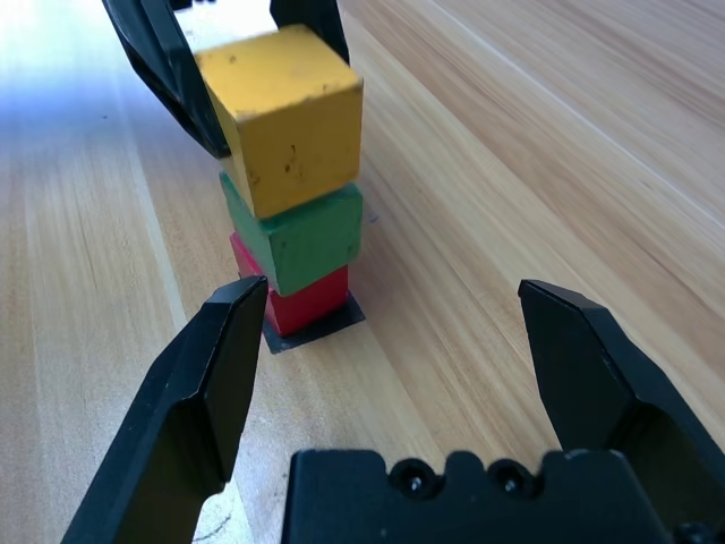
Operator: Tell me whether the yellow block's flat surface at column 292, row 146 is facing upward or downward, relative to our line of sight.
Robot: Downward
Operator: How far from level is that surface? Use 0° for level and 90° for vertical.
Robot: 87°
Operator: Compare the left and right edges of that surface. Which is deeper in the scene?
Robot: The right edge
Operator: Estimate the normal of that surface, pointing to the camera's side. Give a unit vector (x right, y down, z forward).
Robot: (0.53, 0.65, -0.55)
